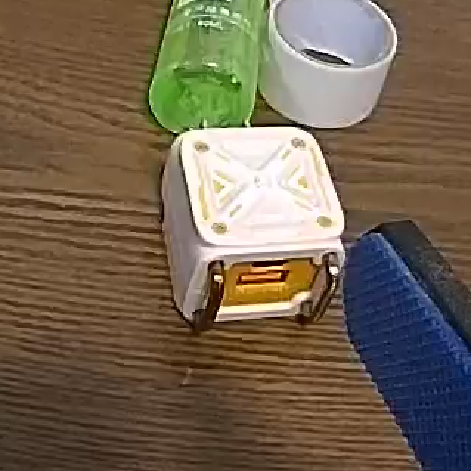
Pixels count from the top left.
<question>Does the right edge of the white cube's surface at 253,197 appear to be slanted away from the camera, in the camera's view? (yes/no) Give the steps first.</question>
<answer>Normal (right, down, forward): (0.20, -0.61, -0.76)
Result: Yes</answer>
